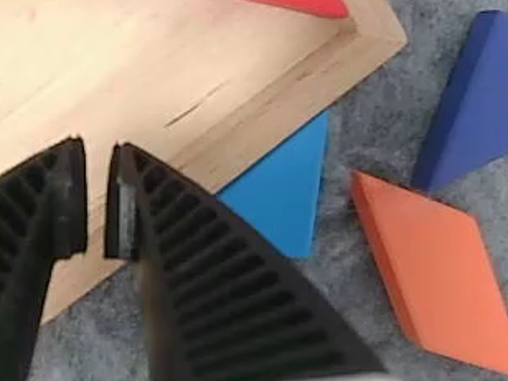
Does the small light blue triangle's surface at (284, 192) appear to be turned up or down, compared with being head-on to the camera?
Down
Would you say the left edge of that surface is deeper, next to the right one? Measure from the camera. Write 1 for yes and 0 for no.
0
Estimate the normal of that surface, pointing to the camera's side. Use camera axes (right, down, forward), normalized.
(0.34, 0.14, -0.93)
